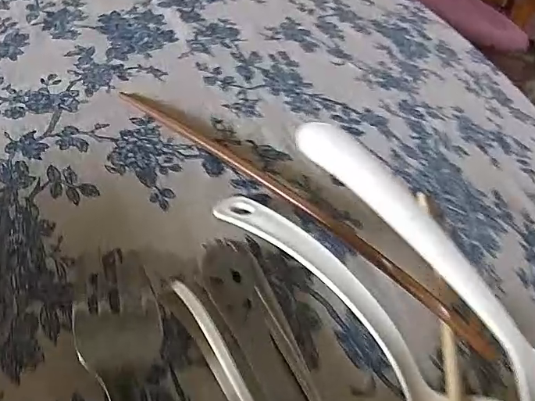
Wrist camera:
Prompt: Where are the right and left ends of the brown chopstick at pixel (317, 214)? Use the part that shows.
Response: (495, 359) and (119, 95)

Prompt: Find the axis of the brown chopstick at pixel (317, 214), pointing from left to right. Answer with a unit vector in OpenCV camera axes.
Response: x=0.79, y=0.52, z=-0.32

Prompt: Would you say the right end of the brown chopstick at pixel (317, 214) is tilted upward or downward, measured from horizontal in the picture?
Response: down

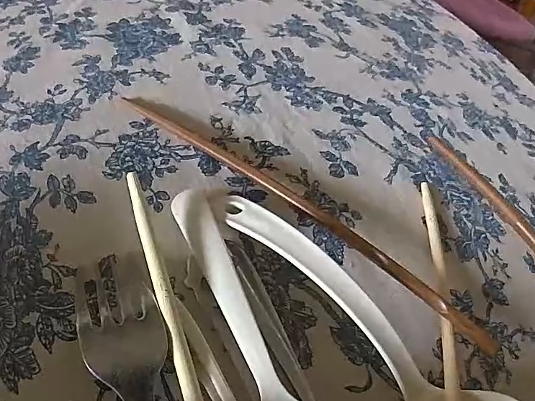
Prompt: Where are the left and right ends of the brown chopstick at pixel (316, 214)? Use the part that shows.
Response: (119, 100) and (495, 352)

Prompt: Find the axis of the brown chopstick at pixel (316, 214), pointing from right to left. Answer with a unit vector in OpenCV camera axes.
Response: x=-0.80, y=-0.52, z=0.30

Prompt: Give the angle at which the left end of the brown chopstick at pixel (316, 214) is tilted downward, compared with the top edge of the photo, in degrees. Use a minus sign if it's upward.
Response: -34

